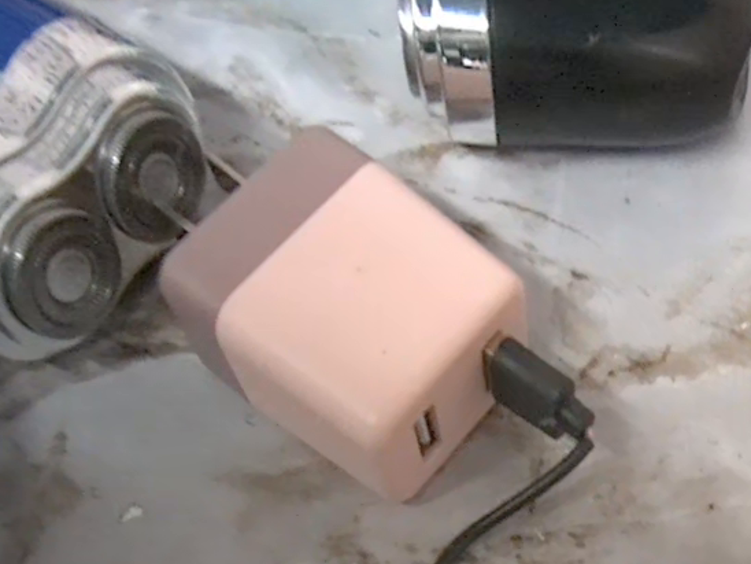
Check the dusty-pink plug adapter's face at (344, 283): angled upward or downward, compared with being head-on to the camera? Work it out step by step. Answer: Normal (right, down, forward): [-0.13, -0.59, -0.79]
Result: Up
